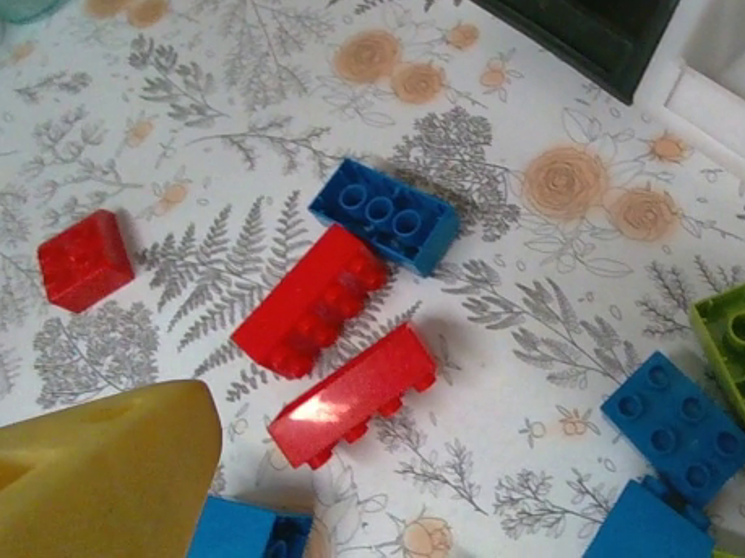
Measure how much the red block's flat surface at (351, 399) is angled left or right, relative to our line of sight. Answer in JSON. {"direction": "left", "degrees": 10}
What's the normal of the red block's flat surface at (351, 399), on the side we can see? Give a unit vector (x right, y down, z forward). x=-0.15, y=-0.08, z=-0.99
